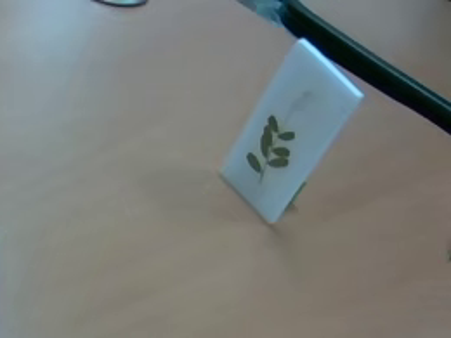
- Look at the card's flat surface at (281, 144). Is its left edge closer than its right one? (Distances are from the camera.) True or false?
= false
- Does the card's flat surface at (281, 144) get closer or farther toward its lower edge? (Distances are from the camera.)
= closer
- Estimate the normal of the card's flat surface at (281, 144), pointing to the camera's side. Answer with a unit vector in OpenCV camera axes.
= (-0.45, -0.31, -0.84)
